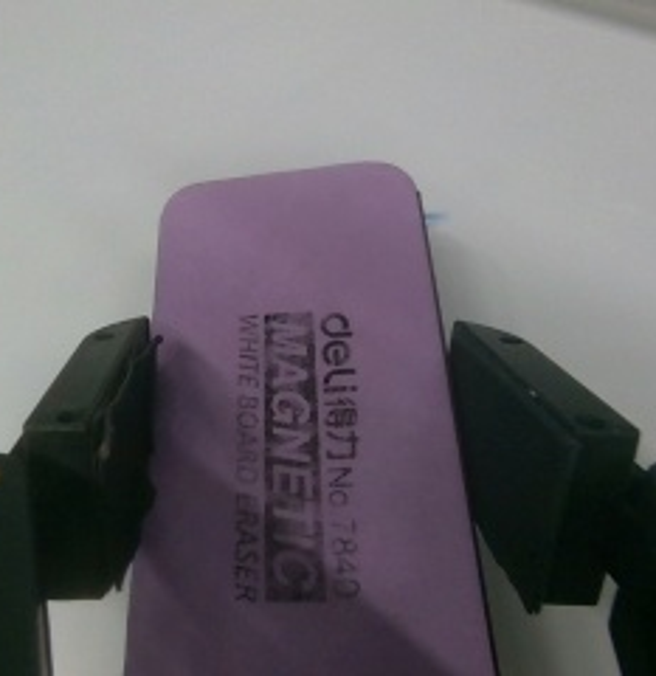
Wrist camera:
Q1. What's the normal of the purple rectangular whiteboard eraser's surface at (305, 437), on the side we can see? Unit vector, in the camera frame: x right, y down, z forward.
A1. x=-0.03, y=-0.40, z=-0.92

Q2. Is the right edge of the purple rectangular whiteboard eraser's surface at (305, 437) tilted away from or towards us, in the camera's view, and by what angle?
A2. Towards us by 4°.

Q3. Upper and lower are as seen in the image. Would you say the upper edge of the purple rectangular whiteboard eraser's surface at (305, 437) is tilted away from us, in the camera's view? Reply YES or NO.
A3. YES

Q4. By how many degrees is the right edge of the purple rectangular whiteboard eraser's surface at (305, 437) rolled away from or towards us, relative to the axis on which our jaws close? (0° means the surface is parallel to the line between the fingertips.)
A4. Towards us by 10°.

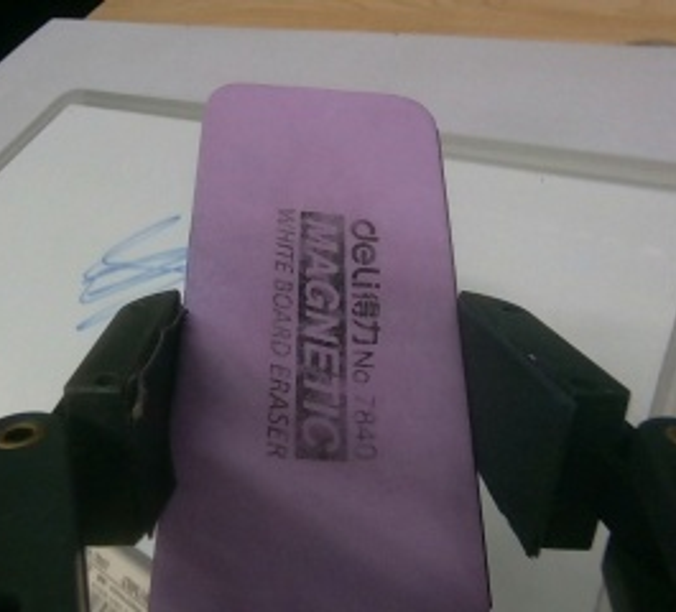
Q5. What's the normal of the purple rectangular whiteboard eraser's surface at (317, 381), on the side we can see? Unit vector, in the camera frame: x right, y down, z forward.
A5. x=0.13, y=-0.38, z=-0.92

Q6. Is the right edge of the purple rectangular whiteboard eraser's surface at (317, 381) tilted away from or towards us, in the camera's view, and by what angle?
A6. Away from us by 6°.

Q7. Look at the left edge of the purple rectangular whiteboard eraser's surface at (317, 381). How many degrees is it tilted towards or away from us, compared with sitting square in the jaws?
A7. 0°.

